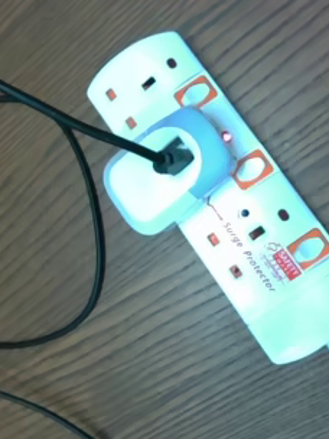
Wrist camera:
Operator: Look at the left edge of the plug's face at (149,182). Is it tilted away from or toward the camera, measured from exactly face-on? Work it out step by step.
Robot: Normal (right, down, forward): (-0.34, 0.03, -0.94)
Result: Away from the camera
